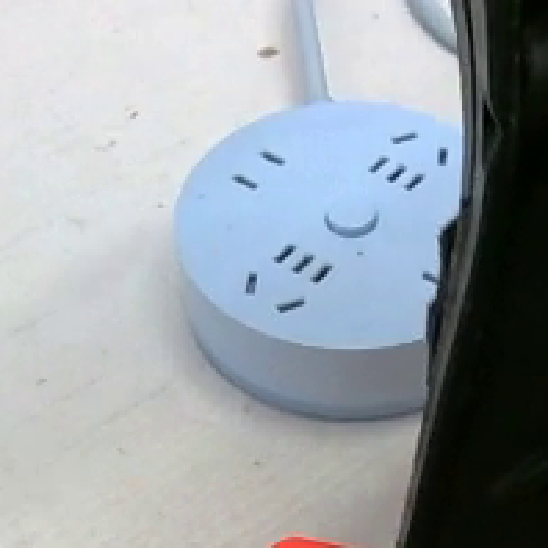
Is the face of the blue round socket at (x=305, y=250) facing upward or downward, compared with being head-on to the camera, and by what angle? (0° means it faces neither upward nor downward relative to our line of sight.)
47° up
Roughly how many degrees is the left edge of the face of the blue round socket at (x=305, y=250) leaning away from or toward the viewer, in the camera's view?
5° away
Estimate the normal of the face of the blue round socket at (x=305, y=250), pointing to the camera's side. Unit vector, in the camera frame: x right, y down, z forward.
(-0.08, -0.72, -0.69)
